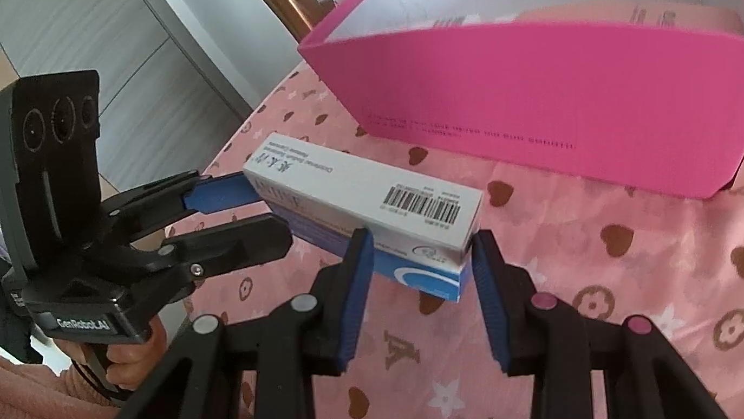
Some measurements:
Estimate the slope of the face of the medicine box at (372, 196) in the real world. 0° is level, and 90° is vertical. 17 degrees.
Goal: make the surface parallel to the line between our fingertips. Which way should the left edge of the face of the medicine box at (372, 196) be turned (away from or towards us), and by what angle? Turn it towards us by 8 degrees.
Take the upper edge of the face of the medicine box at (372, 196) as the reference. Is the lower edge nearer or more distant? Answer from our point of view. Nearer.
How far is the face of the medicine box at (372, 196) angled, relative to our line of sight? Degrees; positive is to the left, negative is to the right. 17
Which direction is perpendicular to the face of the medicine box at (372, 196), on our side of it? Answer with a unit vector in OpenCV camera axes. x=-0.25, y=-0.52, z=-0.82
